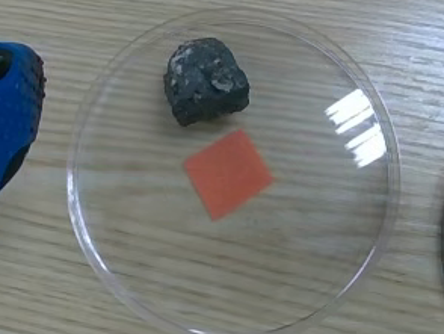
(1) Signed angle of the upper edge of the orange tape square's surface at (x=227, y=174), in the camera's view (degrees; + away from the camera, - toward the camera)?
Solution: 7
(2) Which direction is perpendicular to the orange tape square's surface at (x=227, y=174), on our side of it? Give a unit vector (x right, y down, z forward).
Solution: (-0.01, -0.13, -0.99)
